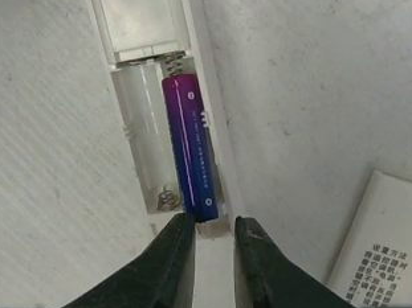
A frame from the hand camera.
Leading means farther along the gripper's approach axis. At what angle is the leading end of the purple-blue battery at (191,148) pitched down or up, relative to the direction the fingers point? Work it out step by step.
Ends: upper (179,74); lower (203,221)
Axis, lower to upper (right, down, forward): x=-0.15, y=-0.98, z=-0.09
Fingers: x=0.02, y=-0.75, z=0.66
Result: 47° up
